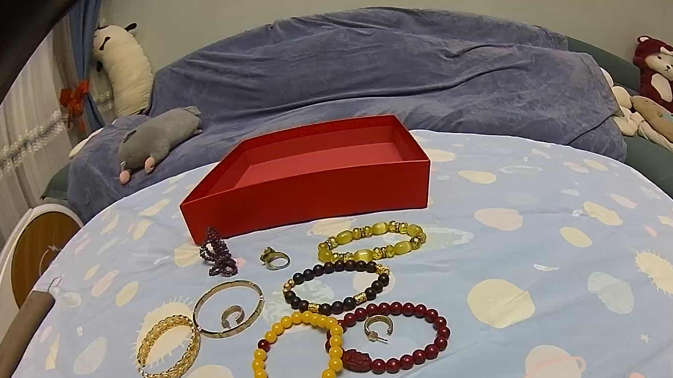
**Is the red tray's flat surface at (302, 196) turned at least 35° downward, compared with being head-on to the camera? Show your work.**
Normal (right, down, forward): (-0.05, 0.40, -0.92)
Result: No

